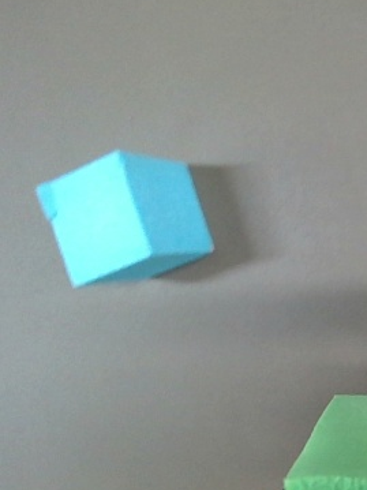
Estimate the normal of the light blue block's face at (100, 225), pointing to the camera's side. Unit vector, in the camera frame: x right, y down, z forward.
(-0.61, 0.02, -0.79)
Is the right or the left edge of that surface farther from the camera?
Left
